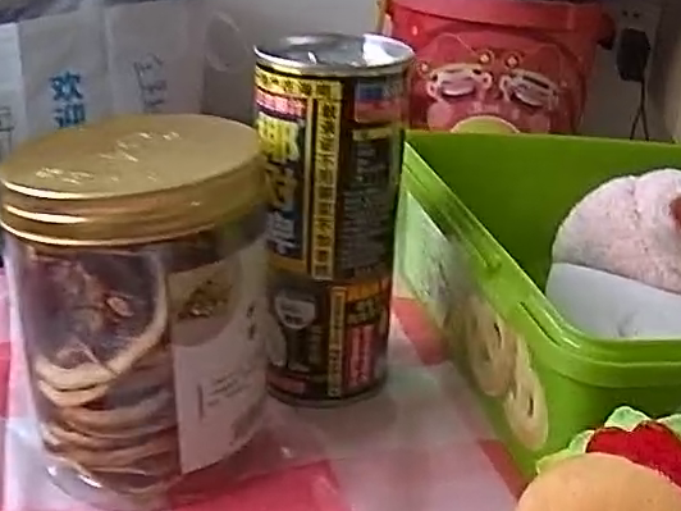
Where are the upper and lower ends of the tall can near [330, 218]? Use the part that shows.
[333, 33] and [329, 405]
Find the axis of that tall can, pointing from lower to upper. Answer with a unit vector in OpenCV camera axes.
[0.01, -0.91, -0.41]
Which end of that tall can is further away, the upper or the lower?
The lower end
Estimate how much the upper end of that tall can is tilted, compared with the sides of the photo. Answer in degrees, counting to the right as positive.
1
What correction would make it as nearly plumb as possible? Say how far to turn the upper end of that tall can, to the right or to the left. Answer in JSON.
{"turn": "right", "degrees": 2}
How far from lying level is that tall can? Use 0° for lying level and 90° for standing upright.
87 deg
